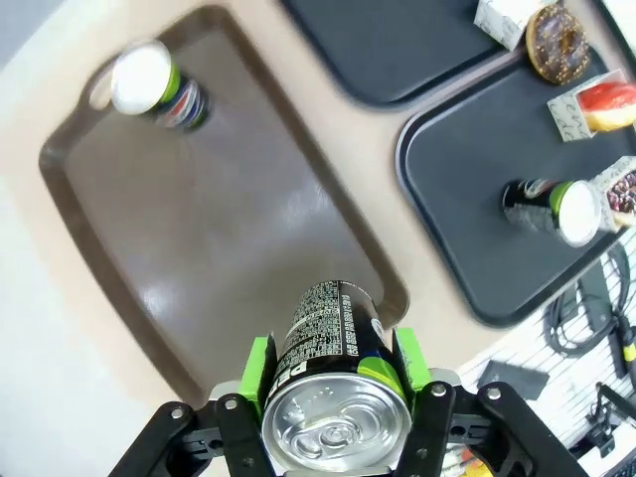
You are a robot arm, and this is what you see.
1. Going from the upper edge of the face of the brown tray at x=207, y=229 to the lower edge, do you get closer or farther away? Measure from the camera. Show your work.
Normal (right, down, forward): (-0.01, 0.16, -0.99)
Result: farther away
